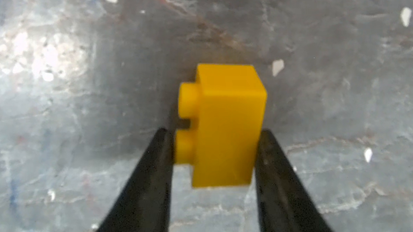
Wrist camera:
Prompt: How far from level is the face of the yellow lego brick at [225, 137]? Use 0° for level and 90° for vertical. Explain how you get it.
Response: Normal (right, down, forward): x=0.09, y=0.59, z=-0.80
Up: x=0.13, y=0.62, z=-0.77
Result: 3 degrees

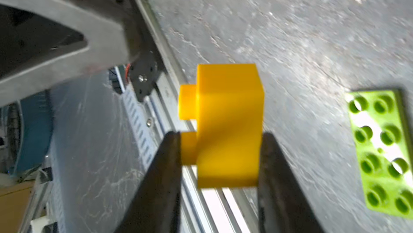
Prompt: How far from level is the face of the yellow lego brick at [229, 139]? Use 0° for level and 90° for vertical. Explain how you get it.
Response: Normal (right, down, forward): x=-0.04, y=0.53, z=-0.85
Up: x=-0.78, y=0.13, z=-0.61
Result: 52 degrees

